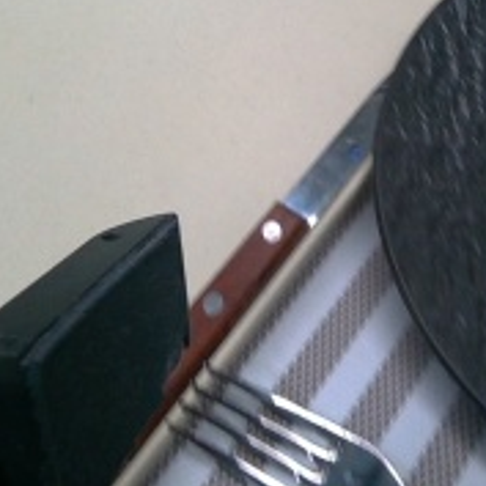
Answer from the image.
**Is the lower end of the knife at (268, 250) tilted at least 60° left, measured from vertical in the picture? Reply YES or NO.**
NO

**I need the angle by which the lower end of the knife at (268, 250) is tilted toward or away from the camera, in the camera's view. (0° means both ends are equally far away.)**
14° toward

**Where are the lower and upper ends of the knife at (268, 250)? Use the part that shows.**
(130, 433) and (390, 89)

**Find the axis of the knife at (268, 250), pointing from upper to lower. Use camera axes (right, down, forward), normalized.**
x=-0.59, y=0.78, z=-0.21

